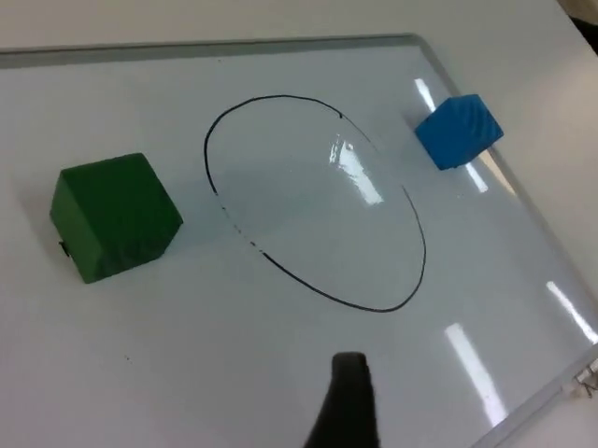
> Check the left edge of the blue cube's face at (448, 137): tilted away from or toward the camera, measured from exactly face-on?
Away
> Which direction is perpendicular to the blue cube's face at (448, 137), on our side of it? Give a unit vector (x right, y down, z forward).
x=-0.71, y=0.30, z=-0.64
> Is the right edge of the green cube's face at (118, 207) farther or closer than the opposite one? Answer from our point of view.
Farther
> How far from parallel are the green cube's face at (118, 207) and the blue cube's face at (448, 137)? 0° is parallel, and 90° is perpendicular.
88 degrees
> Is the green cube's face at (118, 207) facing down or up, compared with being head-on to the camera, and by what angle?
29 degrees up
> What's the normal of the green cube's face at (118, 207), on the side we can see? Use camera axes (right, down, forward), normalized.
x=0.46, y=-0.45, z=-0.77
